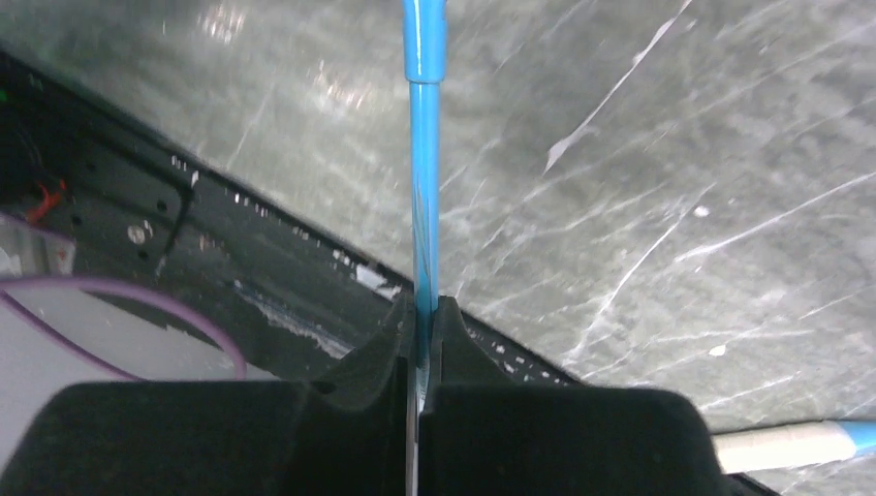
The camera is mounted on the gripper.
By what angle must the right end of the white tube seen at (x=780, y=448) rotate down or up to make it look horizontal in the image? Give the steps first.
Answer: Ends: right (x=852, y=439); left (x=717, y=456)
Result: Turn it down by 8°
